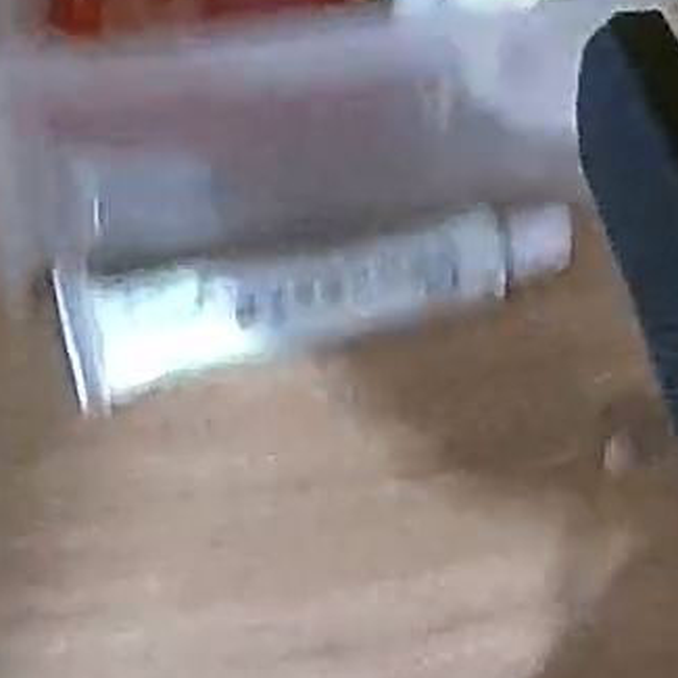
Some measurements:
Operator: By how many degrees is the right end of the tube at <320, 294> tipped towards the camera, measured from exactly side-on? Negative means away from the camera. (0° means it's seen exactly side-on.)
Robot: -8
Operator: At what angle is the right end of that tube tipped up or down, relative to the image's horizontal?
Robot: 12 degrees up
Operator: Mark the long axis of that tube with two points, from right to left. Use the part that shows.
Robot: <574, 231> and <64, 343>
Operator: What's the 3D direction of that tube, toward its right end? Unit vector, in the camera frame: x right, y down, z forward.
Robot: [0.96, -0.23, 0.15]
